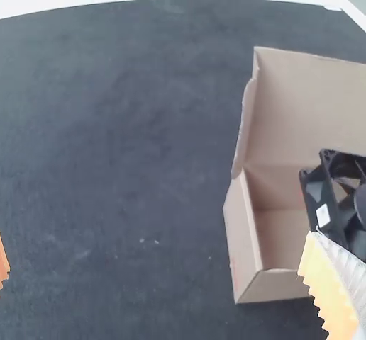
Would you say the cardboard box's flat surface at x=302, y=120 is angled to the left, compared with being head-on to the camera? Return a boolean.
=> false
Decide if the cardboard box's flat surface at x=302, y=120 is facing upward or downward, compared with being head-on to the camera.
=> down
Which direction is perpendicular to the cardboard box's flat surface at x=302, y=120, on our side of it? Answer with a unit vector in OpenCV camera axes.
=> [0.11, 0.39, -0.92]
